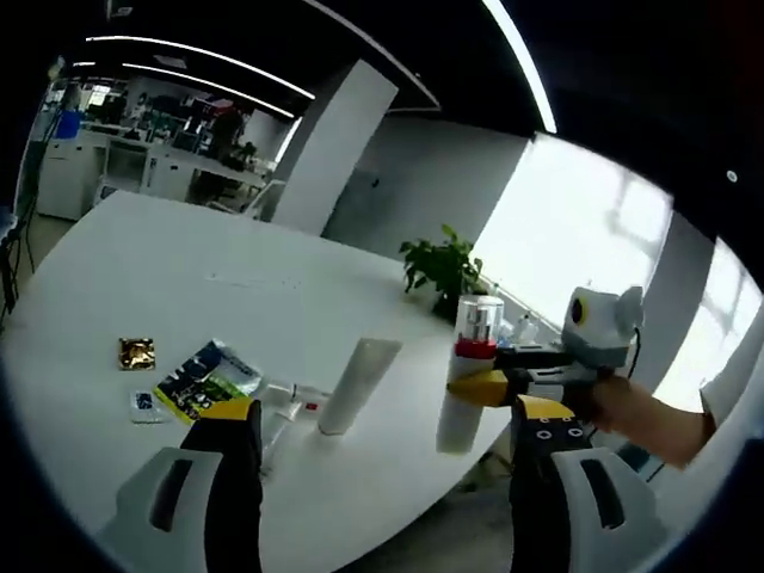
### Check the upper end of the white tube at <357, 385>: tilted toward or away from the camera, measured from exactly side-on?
Toward the camera.

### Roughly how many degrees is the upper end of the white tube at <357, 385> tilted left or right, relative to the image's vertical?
Right by 30°.

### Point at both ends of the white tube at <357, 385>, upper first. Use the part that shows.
<386, 334> and <327, 435>

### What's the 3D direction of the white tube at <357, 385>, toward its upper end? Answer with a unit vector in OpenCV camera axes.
x=0.45, y=-0.86, z=-0.23

